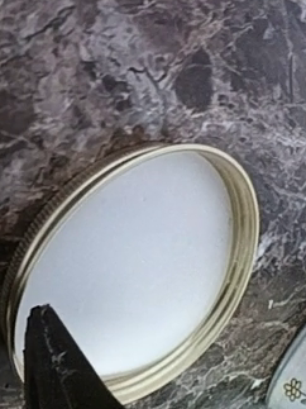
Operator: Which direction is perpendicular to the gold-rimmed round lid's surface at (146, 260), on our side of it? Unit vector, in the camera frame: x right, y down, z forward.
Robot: (0.60, 0.35, -0.72)
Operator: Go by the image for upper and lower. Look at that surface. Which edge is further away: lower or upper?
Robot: the lower edge
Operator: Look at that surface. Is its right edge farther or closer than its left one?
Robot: farther
